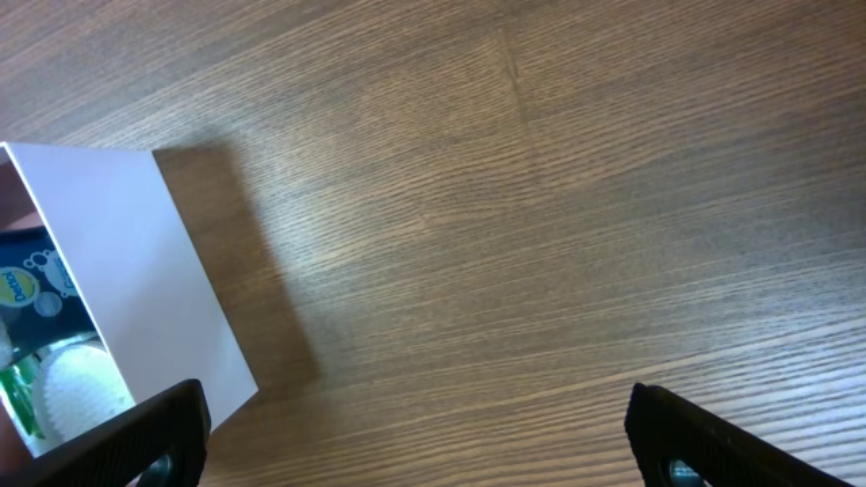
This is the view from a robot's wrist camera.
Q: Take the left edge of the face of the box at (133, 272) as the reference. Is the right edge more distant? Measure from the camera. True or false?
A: True.
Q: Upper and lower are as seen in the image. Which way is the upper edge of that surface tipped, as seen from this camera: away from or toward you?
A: Away.
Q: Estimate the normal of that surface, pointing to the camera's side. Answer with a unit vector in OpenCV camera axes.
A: x=0.92, y=-0.34, z=-0.19
